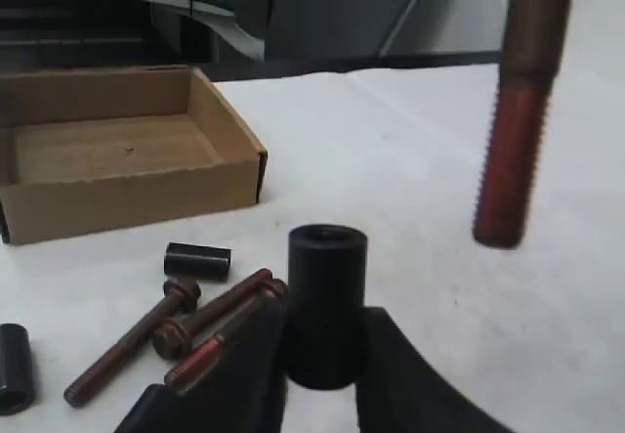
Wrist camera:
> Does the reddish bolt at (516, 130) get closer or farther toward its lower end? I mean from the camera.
Farther
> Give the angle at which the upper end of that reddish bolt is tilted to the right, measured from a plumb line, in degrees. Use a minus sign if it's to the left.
-13
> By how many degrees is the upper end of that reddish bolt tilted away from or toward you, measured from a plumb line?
4 degrees away from me
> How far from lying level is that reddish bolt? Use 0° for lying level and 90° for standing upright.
77 degrees
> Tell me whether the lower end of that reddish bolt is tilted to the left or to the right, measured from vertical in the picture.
To the left
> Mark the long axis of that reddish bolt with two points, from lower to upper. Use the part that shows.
(497, 248) and (537, 0)
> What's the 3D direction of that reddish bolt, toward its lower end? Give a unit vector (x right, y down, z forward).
x=0.03, y=0.90, z=0.44
